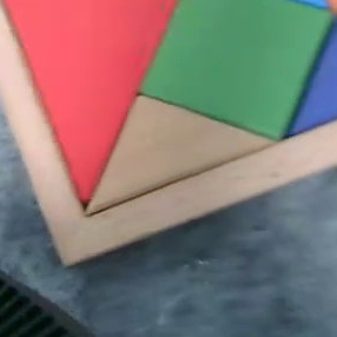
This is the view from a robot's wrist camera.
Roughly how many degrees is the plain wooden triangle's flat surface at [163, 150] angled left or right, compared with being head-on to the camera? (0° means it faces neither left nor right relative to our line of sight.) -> right by 3°
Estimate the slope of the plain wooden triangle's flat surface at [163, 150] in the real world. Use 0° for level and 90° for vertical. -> 2°
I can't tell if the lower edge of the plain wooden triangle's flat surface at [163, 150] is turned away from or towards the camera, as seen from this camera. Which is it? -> towards the camera
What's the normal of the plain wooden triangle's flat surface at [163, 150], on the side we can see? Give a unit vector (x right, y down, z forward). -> (0.06, -0.16, -0.99)
